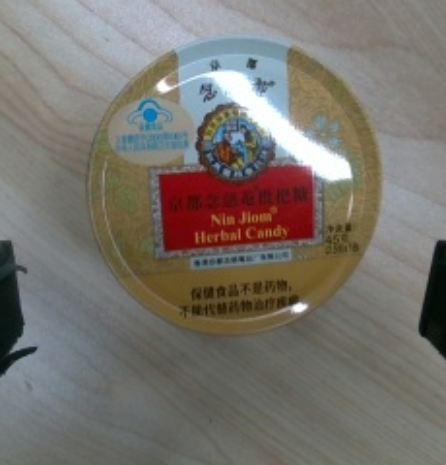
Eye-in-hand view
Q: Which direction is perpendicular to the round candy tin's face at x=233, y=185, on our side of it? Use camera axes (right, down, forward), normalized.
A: x=0.20, y=0.17, z=-0.97
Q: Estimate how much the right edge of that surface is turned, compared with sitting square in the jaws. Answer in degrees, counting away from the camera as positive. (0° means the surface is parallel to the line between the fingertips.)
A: 6
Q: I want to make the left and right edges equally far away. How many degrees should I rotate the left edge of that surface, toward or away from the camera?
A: turn it 13° away from the camera
